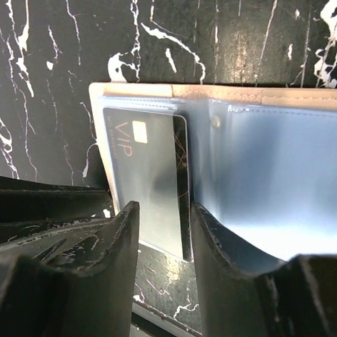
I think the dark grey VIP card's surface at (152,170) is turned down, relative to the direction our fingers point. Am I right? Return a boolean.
false
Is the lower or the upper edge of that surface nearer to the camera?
upper
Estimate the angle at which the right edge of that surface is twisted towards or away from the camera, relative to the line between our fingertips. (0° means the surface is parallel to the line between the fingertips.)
towards by 35°
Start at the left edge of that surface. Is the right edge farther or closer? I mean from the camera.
closer
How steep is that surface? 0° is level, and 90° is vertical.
3°
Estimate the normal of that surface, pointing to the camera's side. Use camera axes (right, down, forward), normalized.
[-0.57, 0.37, -0.73]
